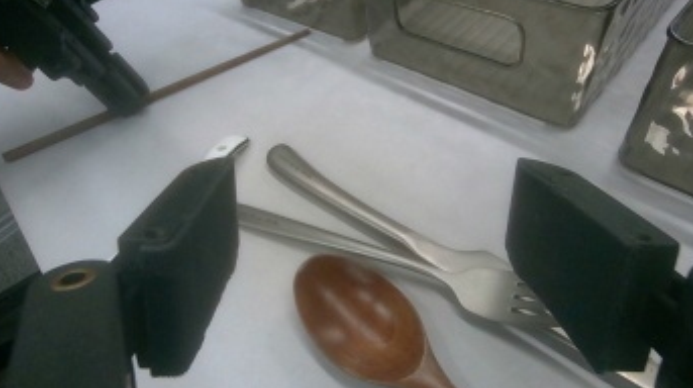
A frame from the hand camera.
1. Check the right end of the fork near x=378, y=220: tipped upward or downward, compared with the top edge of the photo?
down
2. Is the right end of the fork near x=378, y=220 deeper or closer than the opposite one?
closer
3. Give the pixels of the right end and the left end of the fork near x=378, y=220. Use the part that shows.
x=500, y=287 and x=265, y=159
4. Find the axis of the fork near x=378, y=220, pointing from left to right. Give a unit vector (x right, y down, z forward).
(0.78, 0.41, -0.47)
